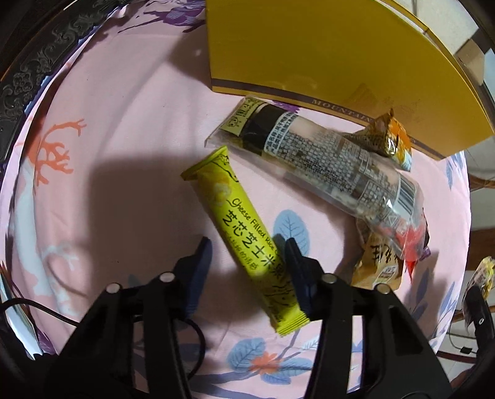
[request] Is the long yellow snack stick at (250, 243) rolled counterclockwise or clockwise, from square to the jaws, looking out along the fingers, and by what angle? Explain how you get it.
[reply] Ends: upper (205, 154); lower (298, 328)
Axis, lower to upper (right, down, forward): (-0.46, -0.89, 0.06)
Fingers: (-0.01, -0.29, 0.96)
Result: Counterclockwise by 29°.
